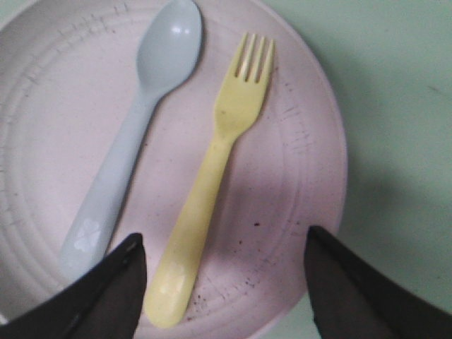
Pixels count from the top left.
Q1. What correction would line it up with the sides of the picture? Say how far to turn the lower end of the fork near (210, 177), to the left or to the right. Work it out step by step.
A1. Ends: lower (155, 326); upper (262, 36)
Result: Turn it right by 20°

